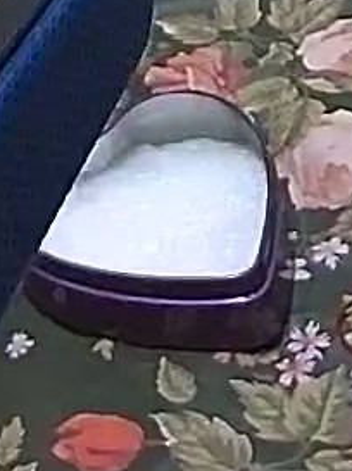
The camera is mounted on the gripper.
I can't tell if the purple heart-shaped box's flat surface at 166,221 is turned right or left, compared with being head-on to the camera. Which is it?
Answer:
Left
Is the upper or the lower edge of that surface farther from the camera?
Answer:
Upper
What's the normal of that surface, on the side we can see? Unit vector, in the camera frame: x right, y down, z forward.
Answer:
x=-0.24, y=-0.77, z=-0.59
